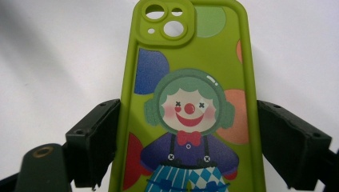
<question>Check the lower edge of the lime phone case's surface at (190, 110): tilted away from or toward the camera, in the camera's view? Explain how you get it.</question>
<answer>Normal (right, down, forward): x=-0.02, y=-0.32, z=-0.95
Result: Toward the camera</answer>
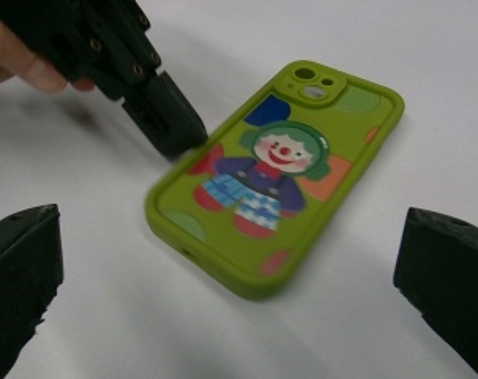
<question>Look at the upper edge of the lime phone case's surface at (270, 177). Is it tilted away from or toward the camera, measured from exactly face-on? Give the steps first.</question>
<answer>Normal (right, down, forward): x=0.02, y=-0.62, z=-0.79
Result: Away from the camera</answer>
